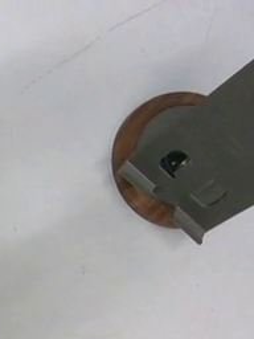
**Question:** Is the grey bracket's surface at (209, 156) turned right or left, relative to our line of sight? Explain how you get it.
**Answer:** Normal (right, down, forward): [-0.23, 0.44, -0.87]
Result: left

